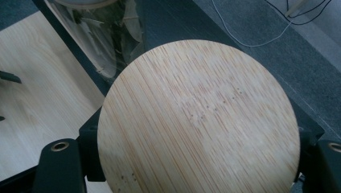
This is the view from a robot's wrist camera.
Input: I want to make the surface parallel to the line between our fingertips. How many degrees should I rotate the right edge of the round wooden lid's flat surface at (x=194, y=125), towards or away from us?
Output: Turn it away from us by 1 deg
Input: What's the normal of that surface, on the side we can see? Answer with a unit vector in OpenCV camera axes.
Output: [-0.02, -0.20, -0.98]
